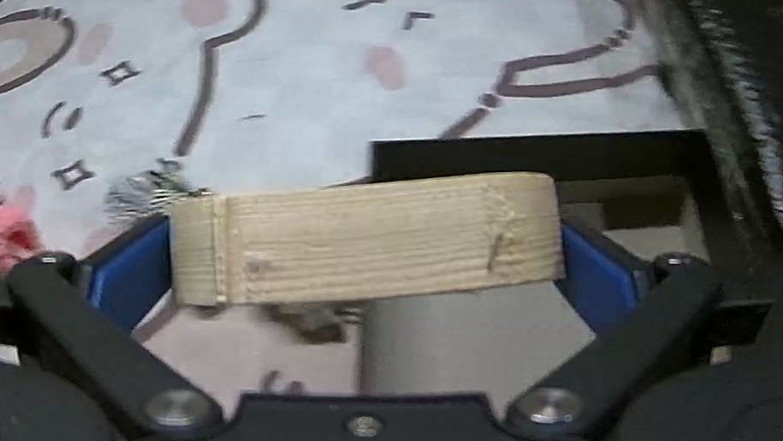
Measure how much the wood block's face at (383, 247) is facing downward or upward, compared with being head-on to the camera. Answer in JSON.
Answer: {"direction": "none", "degrees": 0}
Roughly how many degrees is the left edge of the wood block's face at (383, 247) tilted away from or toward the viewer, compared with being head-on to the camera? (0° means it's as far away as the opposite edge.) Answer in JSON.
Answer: {"direction": "toward", "degrees": 4}
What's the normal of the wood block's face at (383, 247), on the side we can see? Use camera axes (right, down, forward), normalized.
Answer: (0.08, -0.04, -1.00)
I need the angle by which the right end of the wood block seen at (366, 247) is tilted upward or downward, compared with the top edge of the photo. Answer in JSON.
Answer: {"direction": "up", "degrees": 6}
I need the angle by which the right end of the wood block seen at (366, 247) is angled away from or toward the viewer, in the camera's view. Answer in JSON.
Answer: {"direction": "away", "degrees": 2}
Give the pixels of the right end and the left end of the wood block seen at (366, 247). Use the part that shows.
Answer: (560, 222) and (171, 260)
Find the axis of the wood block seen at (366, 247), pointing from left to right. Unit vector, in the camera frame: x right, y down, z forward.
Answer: (0.99, -0.10, 0.08)
